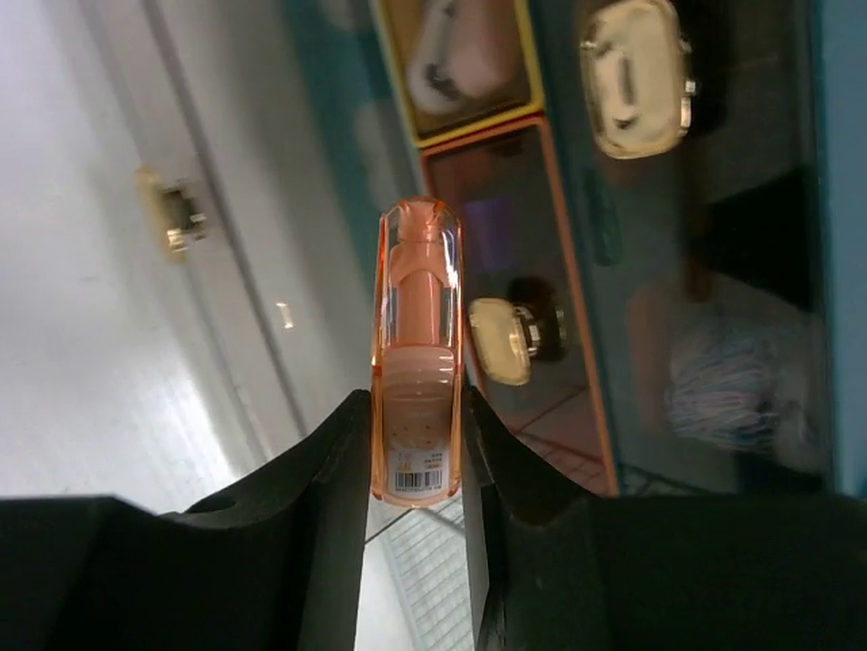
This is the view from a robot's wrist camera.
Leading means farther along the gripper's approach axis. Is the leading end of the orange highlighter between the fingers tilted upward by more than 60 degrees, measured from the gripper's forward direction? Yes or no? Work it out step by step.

Ends: upper 420,197; lower 417,506
Axis, lower to upper (right, down, forward): (0.01, -1.00, 0.00)
Fingers: (0.00, -0.76, 0.65)
Result: No.

